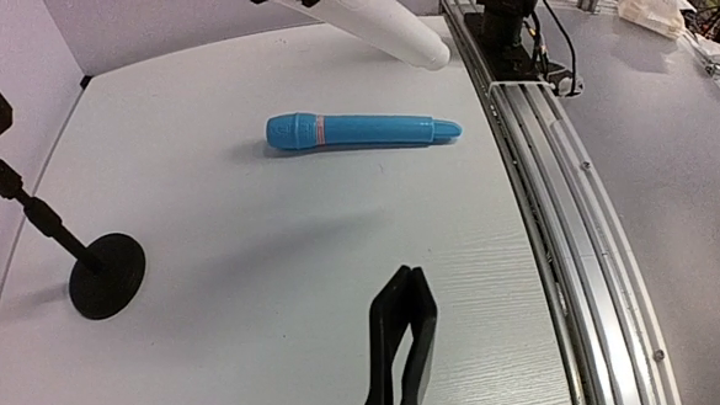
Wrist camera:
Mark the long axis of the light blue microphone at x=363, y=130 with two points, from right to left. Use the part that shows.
x=460, y=132 and x=266, y=133

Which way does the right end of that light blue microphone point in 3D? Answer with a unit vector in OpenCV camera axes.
[1.00, -0.01, 0.01]

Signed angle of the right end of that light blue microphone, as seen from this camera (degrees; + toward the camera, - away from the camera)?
-1

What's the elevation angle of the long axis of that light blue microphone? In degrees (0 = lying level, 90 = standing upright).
5°

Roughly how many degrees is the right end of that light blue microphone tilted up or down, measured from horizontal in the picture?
0°

